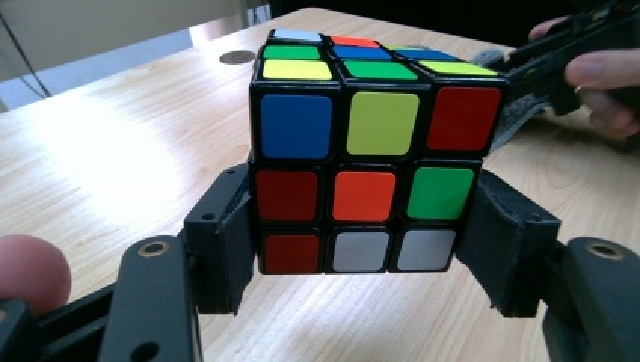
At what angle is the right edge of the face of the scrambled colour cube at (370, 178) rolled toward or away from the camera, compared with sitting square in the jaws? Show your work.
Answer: Normal (right, down, forward): (0.05, 0.47, -0.88)
Line between the fingertips: (1.00, 0.00, 0.00)
Result: 3 degrees away from the camera
